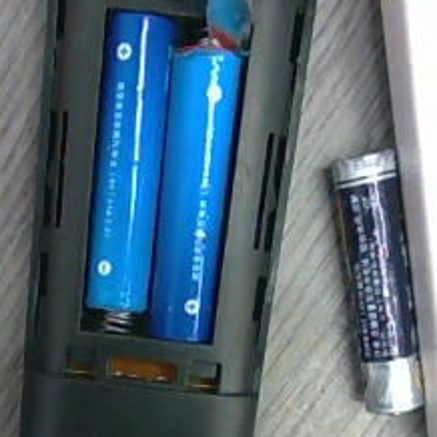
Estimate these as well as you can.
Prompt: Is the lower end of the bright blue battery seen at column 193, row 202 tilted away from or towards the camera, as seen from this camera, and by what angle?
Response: 6° towards the camera

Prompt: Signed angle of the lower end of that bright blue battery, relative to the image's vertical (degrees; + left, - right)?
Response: 7

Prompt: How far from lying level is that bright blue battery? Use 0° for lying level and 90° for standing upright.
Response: 3°

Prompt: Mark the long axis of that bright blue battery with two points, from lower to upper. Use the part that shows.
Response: column 176, row 341 and column 212, row 46

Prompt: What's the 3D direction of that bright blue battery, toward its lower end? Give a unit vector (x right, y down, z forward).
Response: (-0.12, 0.99, -0.08)

